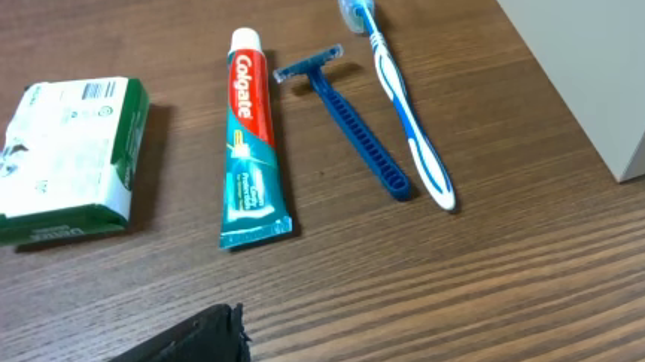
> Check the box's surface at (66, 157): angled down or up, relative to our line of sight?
up
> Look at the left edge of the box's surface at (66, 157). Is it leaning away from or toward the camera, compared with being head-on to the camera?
away from the camera
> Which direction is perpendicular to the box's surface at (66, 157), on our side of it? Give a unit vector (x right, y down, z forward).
[-0.16, -0.55, -0.82]
